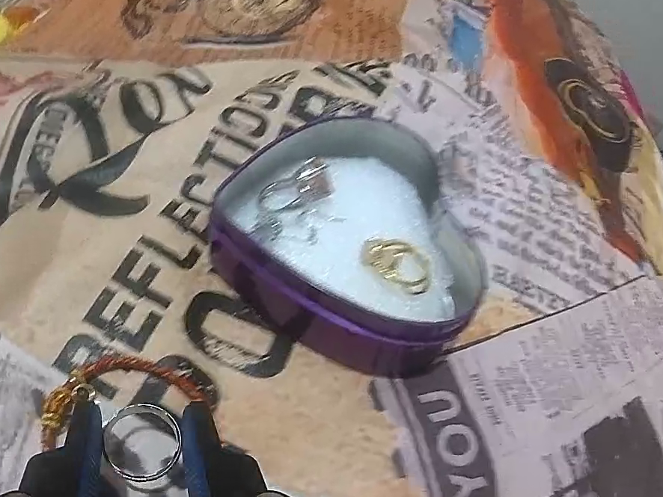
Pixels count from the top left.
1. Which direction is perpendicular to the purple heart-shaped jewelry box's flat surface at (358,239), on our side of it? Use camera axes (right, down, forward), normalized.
x=0.28, y=-0.64, z=-0.72
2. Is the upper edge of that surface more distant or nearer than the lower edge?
more distant
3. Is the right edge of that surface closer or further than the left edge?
further
